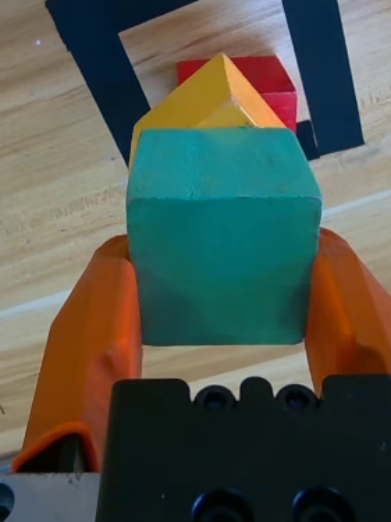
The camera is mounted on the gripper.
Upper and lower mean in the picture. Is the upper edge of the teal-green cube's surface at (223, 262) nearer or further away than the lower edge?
Nearer
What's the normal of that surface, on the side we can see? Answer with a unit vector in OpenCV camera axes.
x=-0.02, y=0.55, z=-0.84
